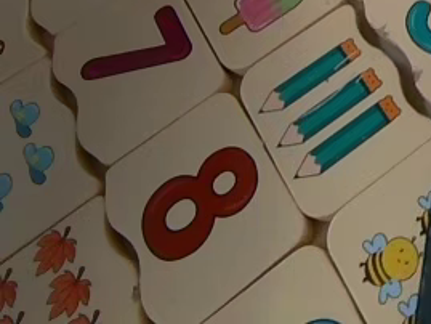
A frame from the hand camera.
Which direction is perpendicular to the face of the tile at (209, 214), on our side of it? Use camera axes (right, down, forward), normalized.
(-0.47, -0.27, -0.84)

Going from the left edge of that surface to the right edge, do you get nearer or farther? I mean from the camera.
nearer

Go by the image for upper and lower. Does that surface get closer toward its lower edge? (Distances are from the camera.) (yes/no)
yes

